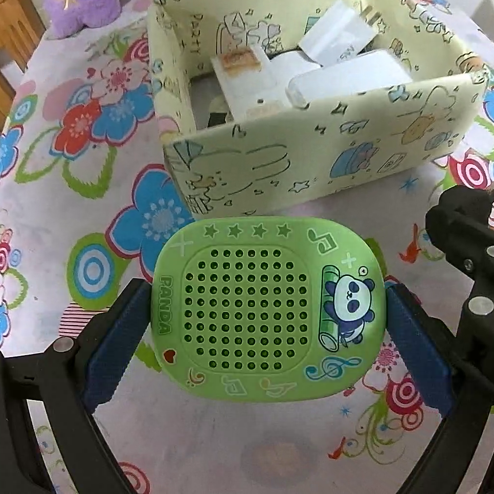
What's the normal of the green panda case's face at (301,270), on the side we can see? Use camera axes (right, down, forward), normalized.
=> x=-0.08, y=-0.21, z=-0.97
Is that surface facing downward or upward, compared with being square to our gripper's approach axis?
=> upward
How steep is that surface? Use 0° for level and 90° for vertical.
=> 4°
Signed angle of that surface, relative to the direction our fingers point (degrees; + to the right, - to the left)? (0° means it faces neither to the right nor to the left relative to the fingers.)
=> -2
